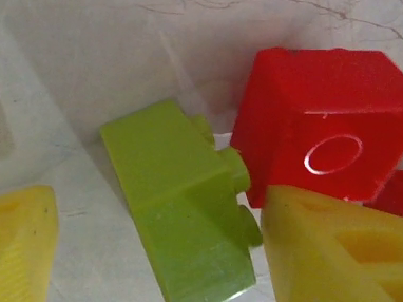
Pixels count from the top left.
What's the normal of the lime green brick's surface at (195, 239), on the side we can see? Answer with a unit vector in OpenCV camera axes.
x=0.39, y=0.45, z=-0.80
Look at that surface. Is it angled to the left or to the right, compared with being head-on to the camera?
Right.
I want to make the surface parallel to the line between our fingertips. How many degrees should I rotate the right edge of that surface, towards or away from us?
Turn it 17° towards us.
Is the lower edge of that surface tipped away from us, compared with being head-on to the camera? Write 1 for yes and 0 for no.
1
